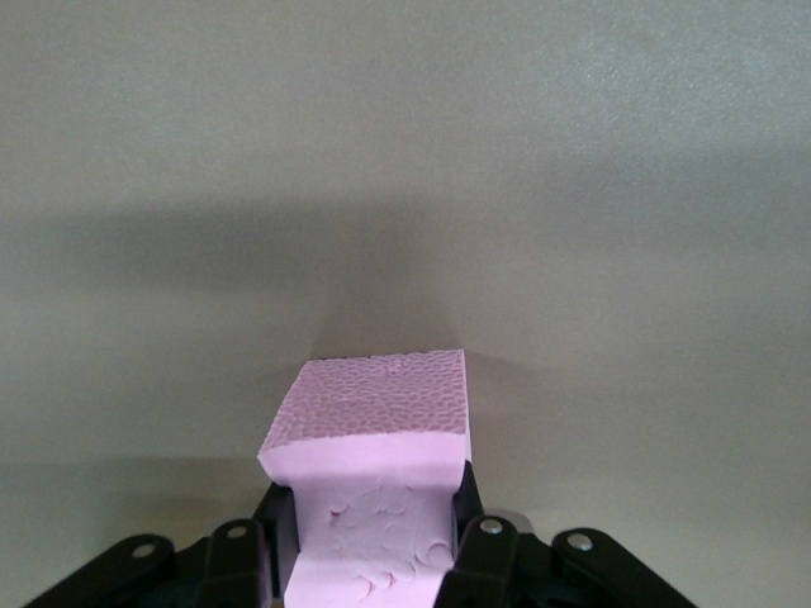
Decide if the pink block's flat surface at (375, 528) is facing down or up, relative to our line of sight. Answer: Down
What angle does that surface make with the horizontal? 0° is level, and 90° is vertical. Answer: 8°
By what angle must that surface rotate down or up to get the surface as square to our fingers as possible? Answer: Turn it 2° up
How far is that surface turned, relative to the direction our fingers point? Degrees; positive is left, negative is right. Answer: 4
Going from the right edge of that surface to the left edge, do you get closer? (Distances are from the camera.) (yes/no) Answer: No
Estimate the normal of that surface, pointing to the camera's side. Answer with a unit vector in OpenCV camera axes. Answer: x=-0.07, y=0.14, z=-0.99
